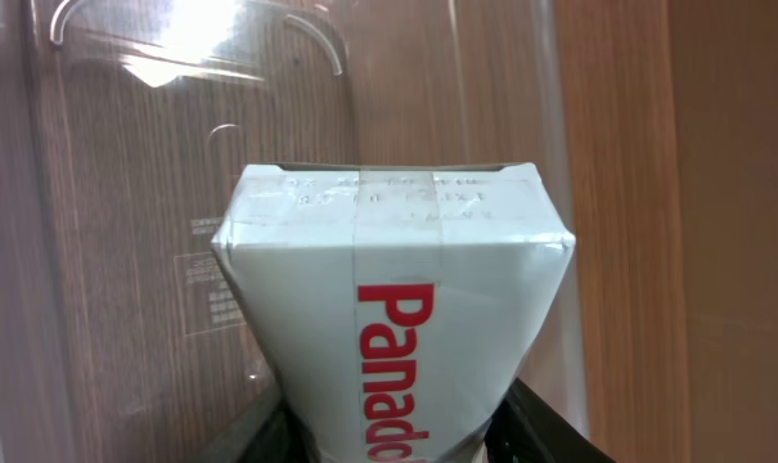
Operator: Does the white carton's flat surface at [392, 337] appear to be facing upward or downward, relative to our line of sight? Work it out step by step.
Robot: Normal (right, down, forward): [0.03, 0.45, -0.89]
Result: down
